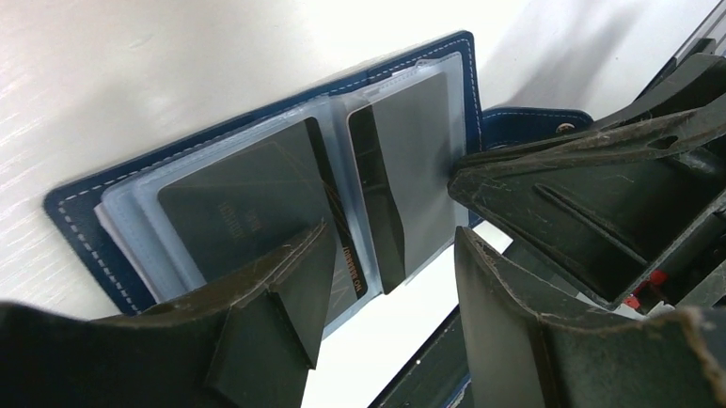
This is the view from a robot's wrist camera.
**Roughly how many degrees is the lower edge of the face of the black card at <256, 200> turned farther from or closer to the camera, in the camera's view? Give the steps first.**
Normal (right, down, forward): (0.56, 0.33, -0.76)
Result: Farther from the camera by 20 deg

